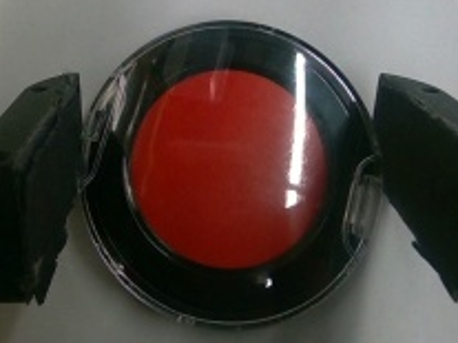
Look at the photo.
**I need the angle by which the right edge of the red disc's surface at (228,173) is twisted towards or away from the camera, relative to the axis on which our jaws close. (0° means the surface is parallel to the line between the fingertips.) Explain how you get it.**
Normal (right, down, forward): x=0.06, y=-0.01, z=-1.00
Line between the fingertips: x=1.00, y=0.00, z=0.09
Result: 1° towards

